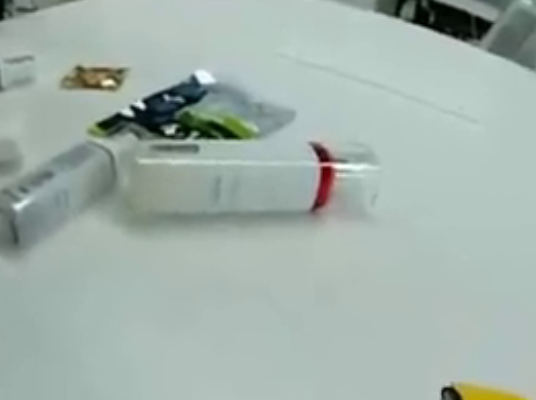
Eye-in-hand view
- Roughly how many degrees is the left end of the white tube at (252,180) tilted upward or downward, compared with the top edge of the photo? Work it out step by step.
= Ends: left (126,180); right (378,179)
Result: 0 deg
